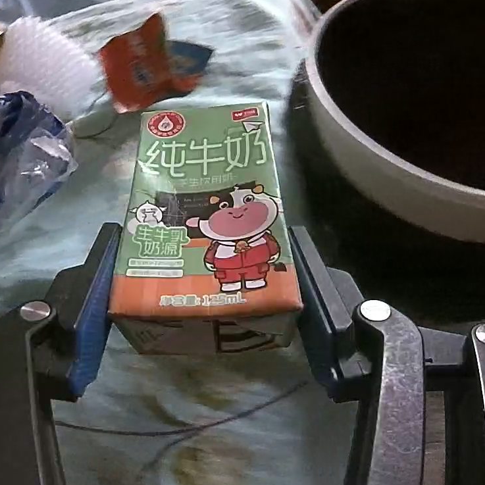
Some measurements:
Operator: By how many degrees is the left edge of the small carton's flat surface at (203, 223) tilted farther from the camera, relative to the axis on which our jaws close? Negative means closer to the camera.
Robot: 8
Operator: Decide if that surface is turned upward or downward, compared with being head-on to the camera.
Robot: upward
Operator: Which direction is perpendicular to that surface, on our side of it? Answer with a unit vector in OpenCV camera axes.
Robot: (-0.06, -0.56, -0.83)
